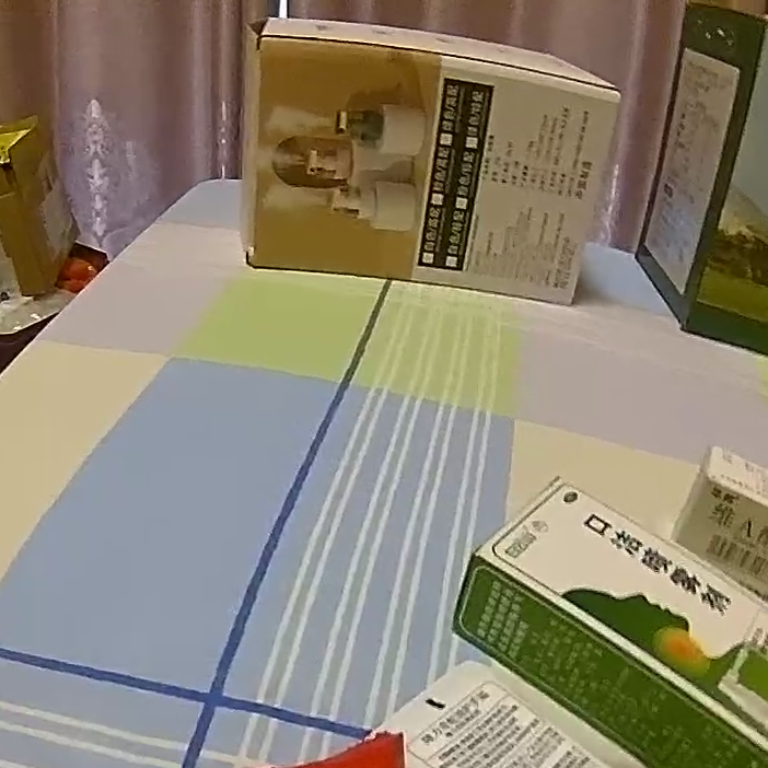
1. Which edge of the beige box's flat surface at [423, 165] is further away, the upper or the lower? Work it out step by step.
Normal (right, down, forward): x=0.08, y=0.49, z=-0.87
Result: lower
